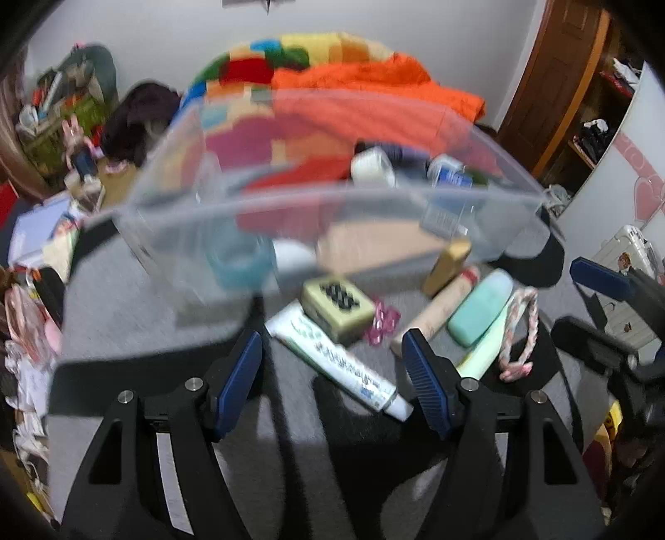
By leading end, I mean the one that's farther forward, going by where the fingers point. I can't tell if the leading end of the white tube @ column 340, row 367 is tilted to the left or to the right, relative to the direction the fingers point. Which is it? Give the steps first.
Ends: left column 275, row 312; right column 409, row 416
Axis, right to left (right, down, forward): [-0.76, -0.50, 0.41]
Fingers: [-0.01, -0.27, 0.96]
Result: Left
